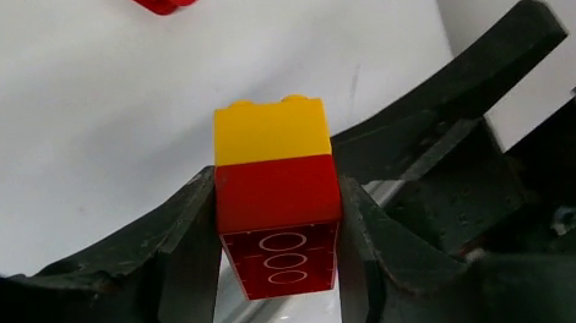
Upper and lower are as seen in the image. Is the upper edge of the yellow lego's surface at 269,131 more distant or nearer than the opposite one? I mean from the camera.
more distant
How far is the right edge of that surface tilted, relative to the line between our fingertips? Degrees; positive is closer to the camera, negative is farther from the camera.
2
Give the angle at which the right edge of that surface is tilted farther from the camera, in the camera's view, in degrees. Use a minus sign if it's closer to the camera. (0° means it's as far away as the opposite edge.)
-6
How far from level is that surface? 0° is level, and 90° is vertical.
52 degrees
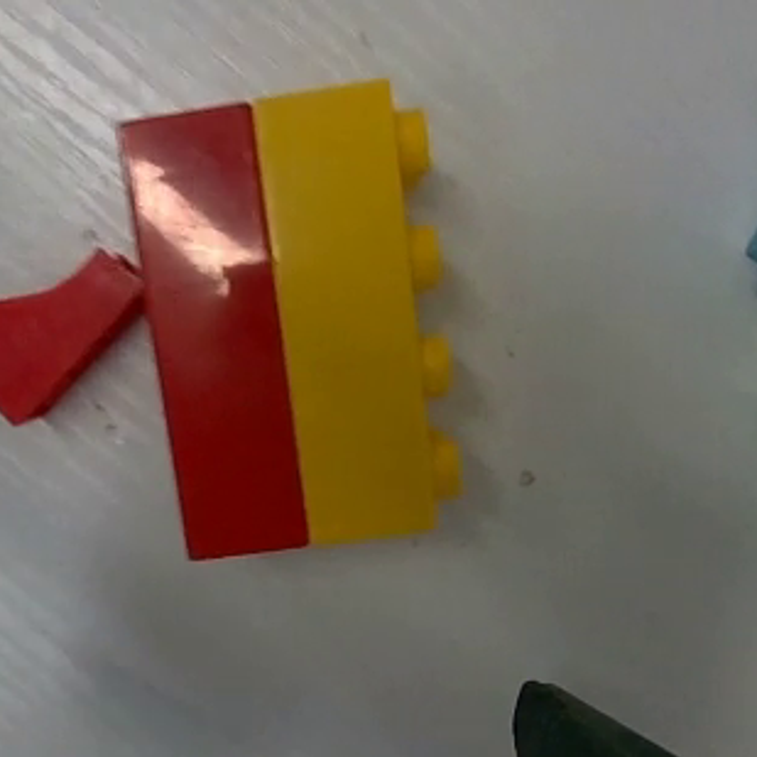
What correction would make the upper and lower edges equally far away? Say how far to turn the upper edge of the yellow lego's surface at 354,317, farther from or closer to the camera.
0 degrees
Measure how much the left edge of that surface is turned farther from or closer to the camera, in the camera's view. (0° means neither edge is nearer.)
closer by 3 degrees
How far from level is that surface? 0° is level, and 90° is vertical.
2 degrees
